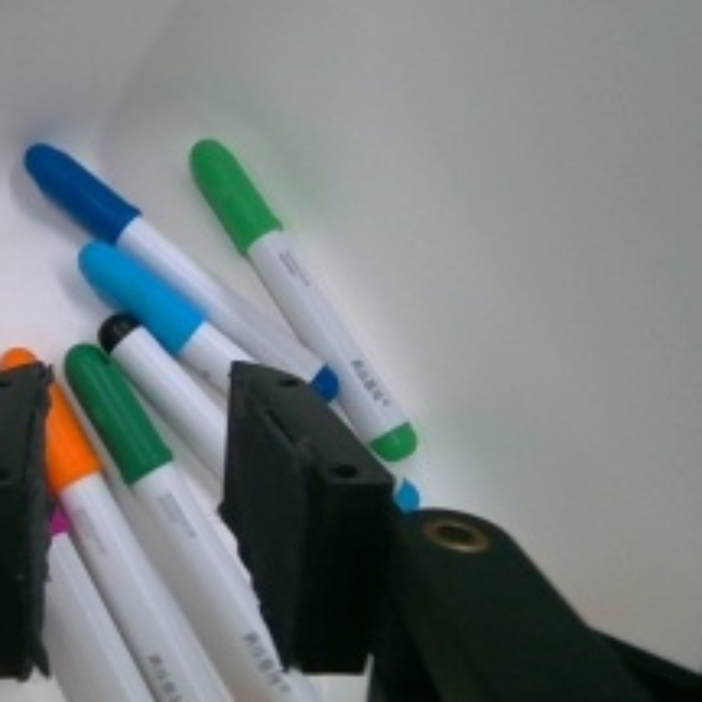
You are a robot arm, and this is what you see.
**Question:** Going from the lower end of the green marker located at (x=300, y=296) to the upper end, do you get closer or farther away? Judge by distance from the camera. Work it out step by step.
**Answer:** Ends: upper (x=197, y=143); lower (x=405, y=455)
Axis, lower to upper (right, down, forward): x=-0.53, y=-0.84, z=0.14
Result: farther away

